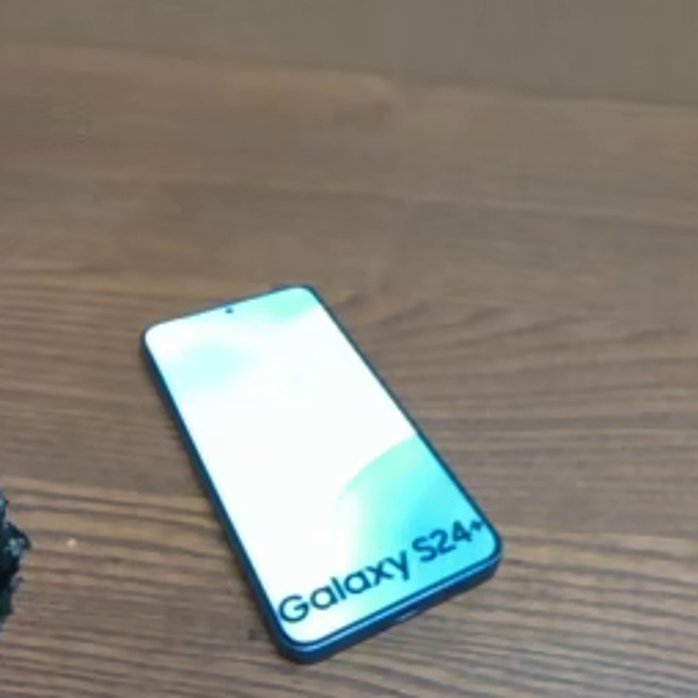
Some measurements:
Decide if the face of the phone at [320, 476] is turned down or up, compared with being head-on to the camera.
up
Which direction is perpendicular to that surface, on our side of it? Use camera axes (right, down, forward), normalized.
(0.01, -0.76, -0.65)
